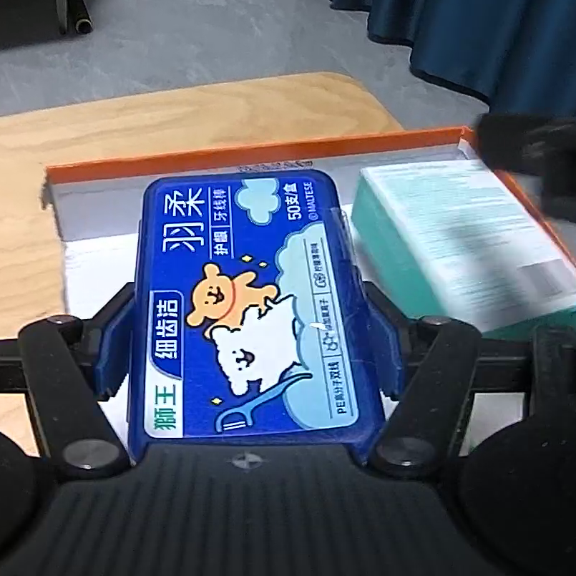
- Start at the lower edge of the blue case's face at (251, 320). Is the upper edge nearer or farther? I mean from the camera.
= farther
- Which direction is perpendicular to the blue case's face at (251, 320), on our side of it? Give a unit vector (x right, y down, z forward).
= x=0.02, y=-0.52, z=-0.85
